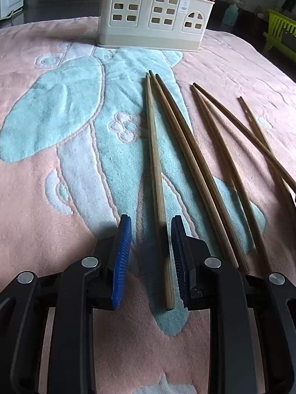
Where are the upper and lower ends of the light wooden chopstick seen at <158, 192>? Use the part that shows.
<145, 74> and <170, 310>
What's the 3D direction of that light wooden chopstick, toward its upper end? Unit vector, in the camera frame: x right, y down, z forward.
(-0.06, -0.87, 0.49)
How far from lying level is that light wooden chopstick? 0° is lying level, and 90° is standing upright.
1°
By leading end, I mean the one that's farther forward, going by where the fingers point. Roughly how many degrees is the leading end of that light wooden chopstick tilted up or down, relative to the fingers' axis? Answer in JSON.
{"direction": "up", "degrees": 37}
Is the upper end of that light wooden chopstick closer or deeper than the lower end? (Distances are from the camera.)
Deeper
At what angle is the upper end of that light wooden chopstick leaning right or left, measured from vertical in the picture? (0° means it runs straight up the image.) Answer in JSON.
{"direction": "left", "degrees": 6}
